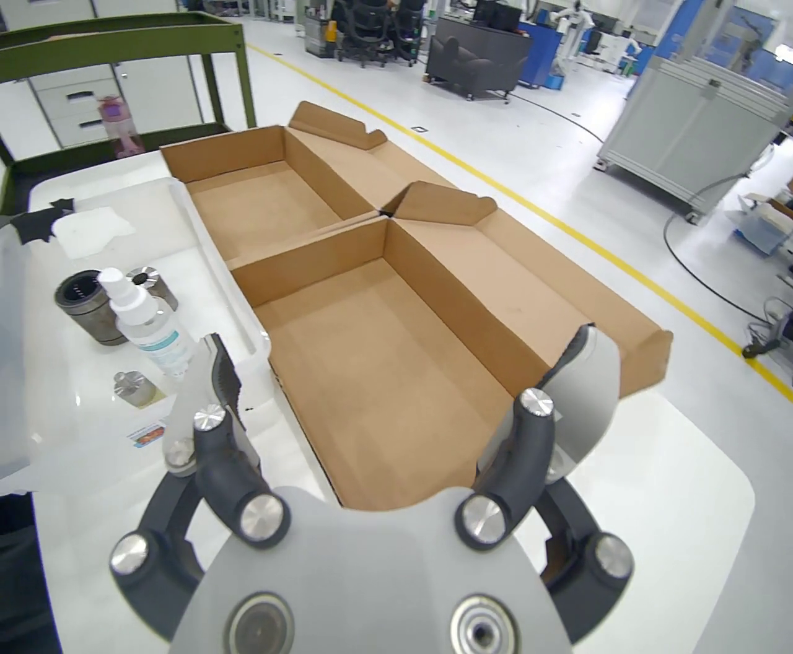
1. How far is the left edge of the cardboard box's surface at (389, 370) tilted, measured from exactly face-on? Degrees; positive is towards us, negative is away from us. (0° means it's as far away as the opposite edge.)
7
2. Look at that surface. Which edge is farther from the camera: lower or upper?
Upper.
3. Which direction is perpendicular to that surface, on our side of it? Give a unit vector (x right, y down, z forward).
[0.14, -0.57, -0.81]
